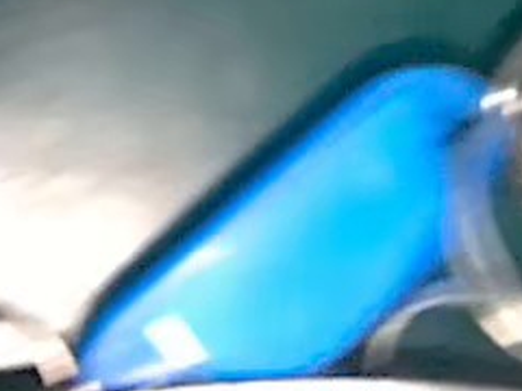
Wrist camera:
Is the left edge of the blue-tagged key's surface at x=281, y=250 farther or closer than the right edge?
Closer
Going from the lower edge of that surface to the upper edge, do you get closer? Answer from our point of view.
Yes
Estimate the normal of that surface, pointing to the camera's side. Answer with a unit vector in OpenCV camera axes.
[0.45, 0.46, -0.76]
